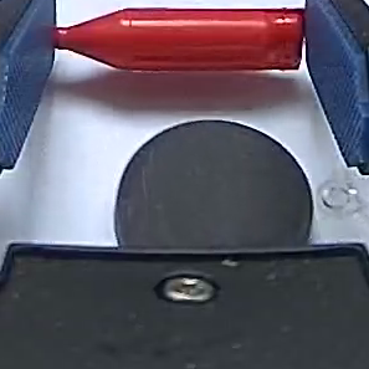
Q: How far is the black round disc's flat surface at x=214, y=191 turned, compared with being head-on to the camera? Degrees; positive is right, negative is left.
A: 6
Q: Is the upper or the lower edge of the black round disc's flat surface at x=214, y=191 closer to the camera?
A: The lower edge.
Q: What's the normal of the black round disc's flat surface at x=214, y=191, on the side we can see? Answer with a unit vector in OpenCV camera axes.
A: x=0.07, y=-0.43, z=-0.90
